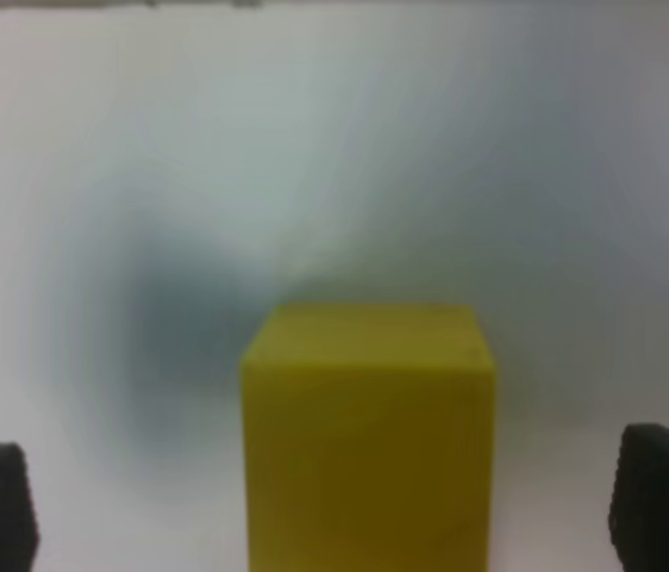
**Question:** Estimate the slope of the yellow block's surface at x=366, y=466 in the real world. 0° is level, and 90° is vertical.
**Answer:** 1°

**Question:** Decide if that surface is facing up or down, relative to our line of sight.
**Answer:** Down

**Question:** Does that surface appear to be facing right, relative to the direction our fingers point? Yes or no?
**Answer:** No

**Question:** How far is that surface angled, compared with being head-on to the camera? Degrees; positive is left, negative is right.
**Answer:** 3

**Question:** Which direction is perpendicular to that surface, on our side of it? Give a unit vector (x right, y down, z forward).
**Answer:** [-0.08, 0.18, -0.98]

